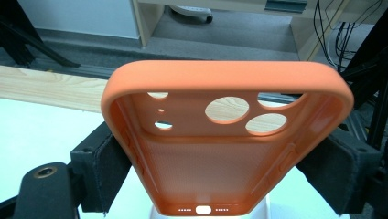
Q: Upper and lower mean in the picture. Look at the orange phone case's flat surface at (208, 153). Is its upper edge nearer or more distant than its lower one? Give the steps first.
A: Normal (right, down, forward): [-0.02, 0.73, -0.68]
Result: nearer
